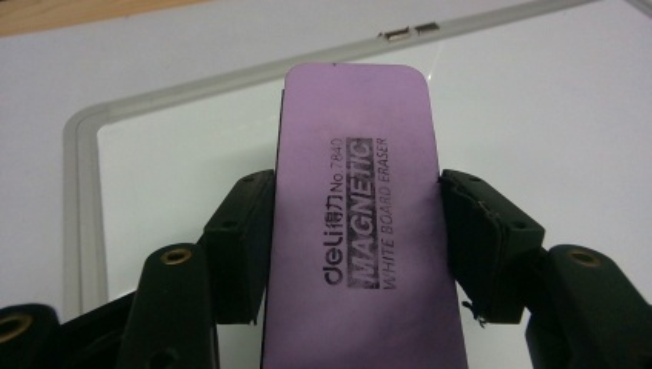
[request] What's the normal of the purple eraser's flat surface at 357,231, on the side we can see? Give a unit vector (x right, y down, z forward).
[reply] x=0.03, y=-0.41, z=-0.91
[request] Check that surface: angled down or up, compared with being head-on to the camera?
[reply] up
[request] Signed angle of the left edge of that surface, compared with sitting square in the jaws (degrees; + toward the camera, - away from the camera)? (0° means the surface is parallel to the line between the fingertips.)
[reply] 2
